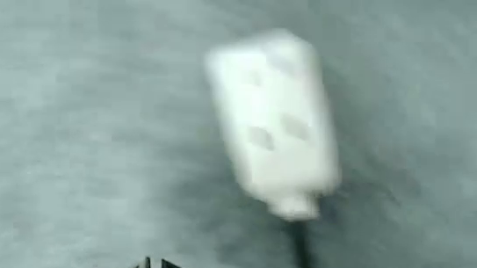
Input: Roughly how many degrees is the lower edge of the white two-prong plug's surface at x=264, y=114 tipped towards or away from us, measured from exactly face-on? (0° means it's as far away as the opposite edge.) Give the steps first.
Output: Normal (right, down, forward): [-0.16, -0.18, -0.97]
Result: towards by 13 deg
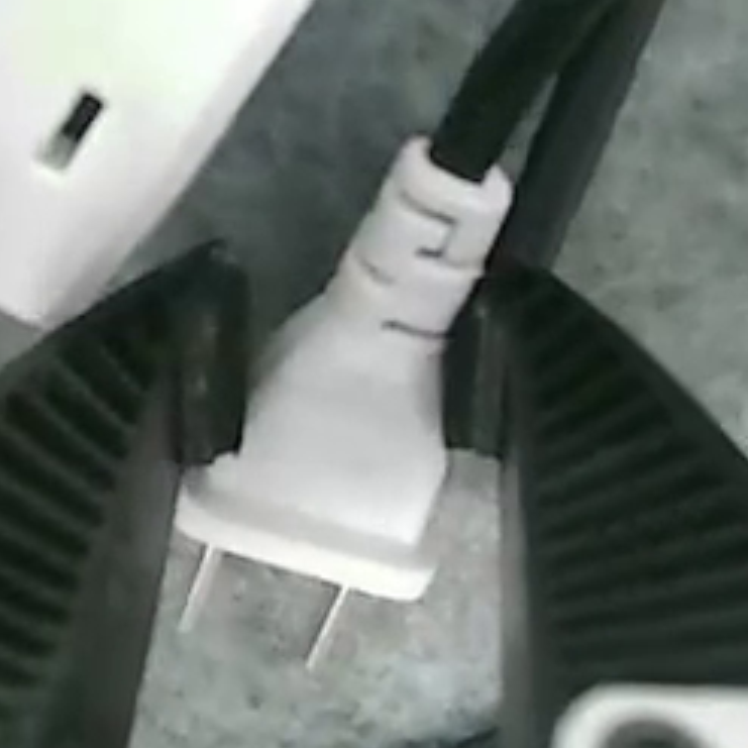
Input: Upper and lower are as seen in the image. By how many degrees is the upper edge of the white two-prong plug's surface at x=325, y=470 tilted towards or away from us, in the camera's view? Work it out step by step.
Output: Normal (right, down, forward): [-0.05, 0.28, -0.96]
Result: towards by 20 deg
